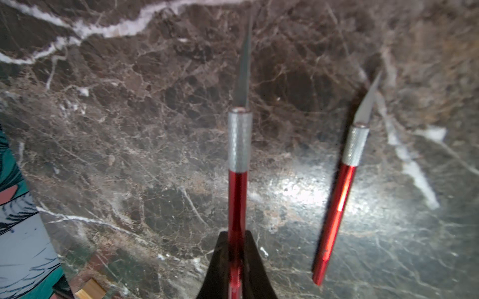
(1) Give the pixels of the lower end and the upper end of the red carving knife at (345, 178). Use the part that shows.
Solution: (315, 283) and (376, 72)
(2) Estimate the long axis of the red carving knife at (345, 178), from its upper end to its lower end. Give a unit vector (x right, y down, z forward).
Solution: (-0.04, 0.92, 0.38)
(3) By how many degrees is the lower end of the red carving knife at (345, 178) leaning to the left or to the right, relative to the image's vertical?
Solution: 16 deg left
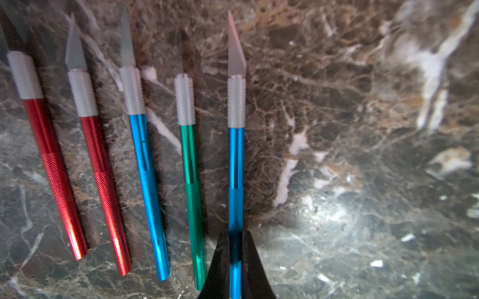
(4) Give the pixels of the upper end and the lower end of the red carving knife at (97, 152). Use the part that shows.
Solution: (64, 12) and (127, 273)
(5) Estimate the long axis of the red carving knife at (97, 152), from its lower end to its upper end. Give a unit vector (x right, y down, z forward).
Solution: (-0.04, -0.96, -0.27)
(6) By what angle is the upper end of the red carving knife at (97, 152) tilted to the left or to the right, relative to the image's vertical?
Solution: 13 deg left
